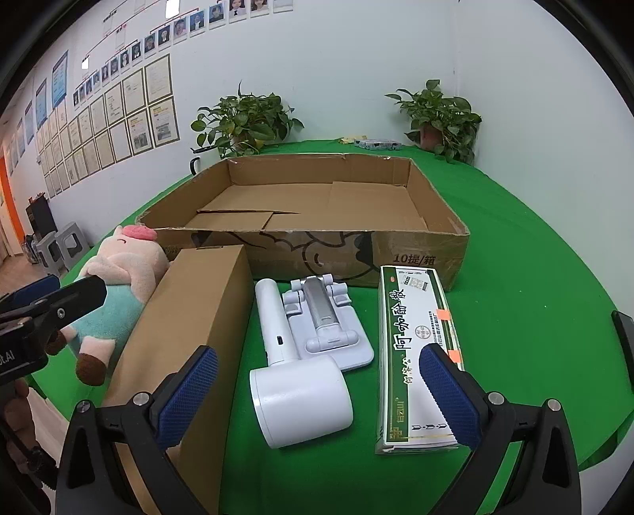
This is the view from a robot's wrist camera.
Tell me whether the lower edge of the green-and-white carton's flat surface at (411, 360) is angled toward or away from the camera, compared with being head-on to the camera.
toward the camera

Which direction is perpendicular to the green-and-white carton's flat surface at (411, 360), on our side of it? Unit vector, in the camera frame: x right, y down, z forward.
[-0.03, -0.82, -0.57]

